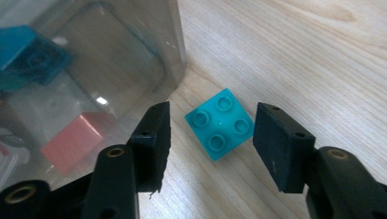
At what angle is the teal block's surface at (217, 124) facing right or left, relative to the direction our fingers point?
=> left by 8°
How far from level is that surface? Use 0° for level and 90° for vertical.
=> 11°
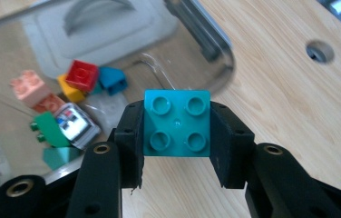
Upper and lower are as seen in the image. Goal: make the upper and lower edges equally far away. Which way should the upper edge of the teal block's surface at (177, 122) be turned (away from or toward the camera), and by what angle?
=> turn it toward the camera by 1°
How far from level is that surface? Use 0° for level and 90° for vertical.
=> 16°
